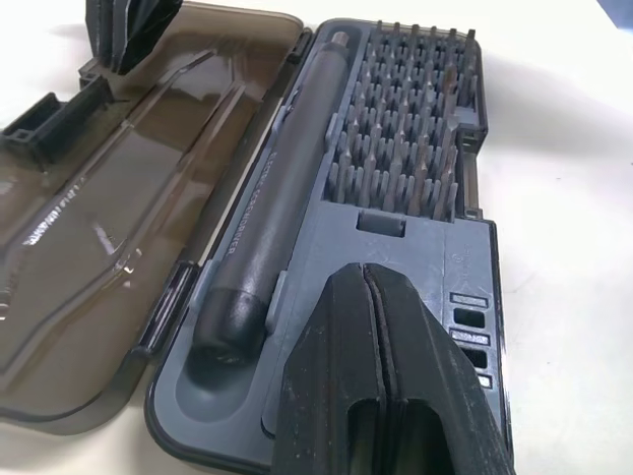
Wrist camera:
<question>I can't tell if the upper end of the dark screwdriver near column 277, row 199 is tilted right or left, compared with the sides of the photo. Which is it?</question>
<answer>Right.</answer>
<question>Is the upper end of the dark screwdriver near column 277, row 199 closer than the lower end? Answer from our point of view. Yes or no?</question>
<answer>No.</answer>
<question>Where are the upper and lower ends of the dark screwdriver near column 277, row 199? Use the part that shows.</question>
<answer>column 341, row 31 and column 217, row 360</answer>
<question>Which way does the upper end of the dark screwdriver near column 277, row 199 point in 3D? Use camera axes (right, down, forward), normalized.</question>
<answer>x=0.20, y=-0.76, z=0.62</answer>
